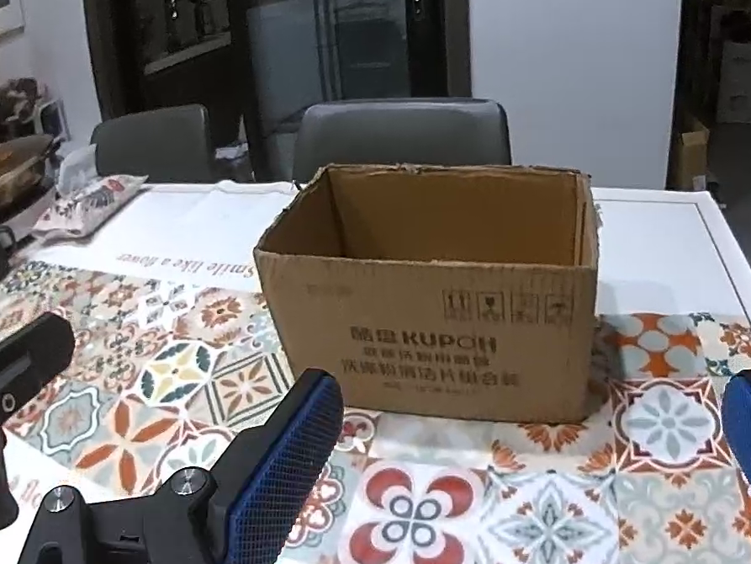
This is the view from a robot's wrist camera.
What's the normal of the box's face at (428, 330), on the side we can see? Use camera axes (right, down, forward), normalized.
x=-0.30, y=0.60, z=-0.74
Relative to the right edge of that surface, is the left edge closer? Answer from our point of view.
No
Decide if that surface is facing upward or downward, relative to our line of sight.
Down
